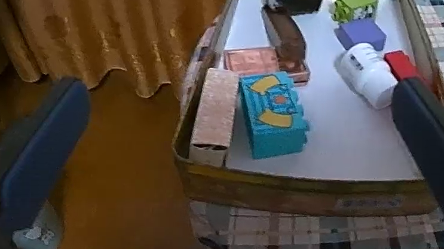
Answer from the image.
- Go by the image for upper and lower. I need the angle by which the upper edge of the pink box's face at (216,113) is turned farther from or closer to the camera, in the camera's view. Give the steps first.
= Normal (right, down, forward): x=0.04, y=-0.65, z=-0.76
Result: Farther by 42°.
